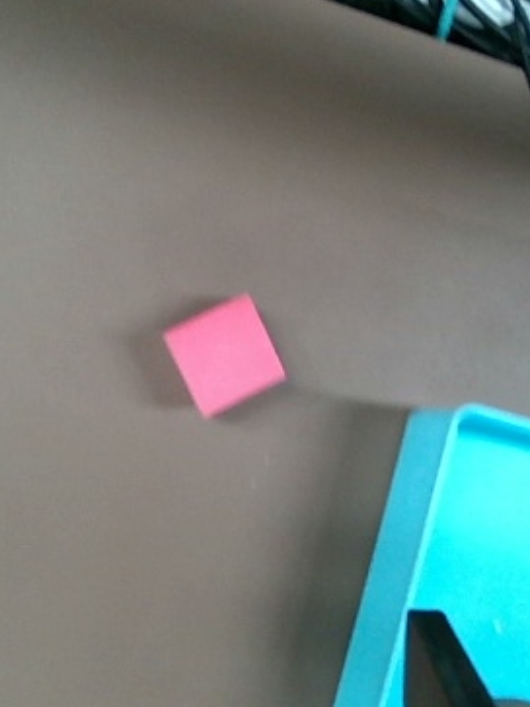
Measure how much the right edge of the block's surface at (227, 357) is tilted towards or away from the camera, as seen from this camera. away from the camera by 6°
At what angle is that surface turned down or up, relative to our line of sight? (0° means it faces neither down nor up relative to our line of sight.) up by 3°
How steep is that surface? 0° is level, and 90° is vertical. 5°
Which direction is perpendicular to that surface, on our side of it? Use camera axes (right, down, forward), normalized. [0.16, -0.06, -0.98]
